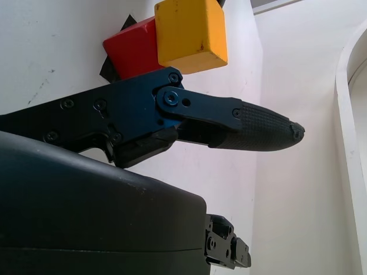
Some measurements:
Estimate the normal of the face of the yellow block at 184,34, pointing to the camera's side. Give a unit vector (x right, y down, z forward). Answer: [-0.42, 0.01, -0.91]
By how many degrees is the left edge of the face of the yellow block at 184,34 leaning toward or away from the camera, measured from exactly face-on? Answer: 27° away
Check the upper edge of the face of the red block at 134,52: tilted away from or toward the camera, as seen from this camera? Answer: toward
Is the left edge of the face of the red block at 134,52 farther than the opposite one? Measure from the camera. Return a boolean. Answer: true
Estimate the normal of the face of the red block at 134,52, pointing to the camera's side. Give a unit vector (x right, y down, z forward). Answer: [-0.37, 0.59, -0.72]
